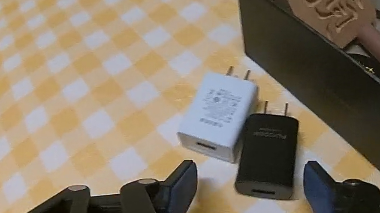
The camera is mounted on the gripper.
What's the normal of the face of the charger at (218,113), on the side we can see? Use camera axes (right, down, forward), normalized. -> x=-0.17, y=-0.51, z=-0.84
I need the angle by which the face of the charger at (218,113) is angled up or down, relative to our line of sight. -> up by 30 degrees
